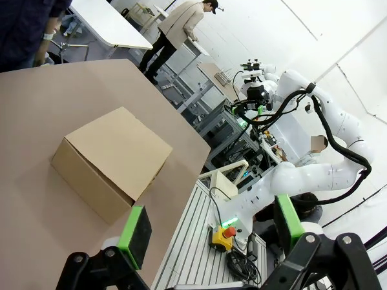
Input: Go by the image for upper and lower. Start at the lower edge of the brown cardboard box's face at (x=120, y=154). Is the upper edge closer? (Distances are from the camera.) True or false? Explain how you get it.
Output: Normal (right, down, forward): [0.65, -0.63, -0.42]
Result: False.
